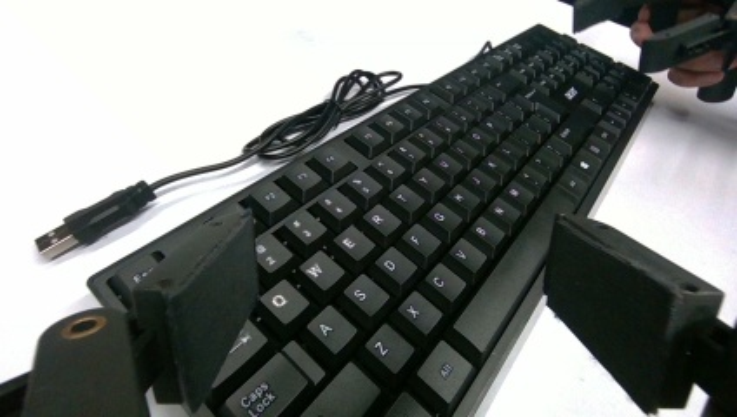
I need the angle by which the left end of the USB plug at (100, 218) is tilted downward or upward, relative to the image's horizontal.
Downward by 30°.

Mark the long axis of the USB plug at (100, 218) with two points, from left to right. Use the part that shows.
(40, 252) and (150, 189)

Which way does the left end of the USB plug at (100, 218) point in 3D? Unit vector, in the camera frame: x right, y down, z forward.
x=-0.66, y=0.56, z=-0.49

